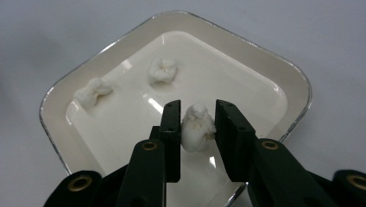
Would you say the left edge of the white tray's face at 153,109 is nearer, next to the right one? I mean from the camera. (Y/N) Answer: N
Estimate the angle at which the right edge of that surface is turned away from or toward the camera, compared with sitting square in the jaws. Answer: 9 deg toward
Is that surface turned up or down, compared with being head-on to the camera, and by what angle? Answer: 31 deg up
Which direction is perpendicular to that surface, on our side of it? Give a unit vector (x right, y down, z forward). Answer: [-0.15, -0.53, -0.84]
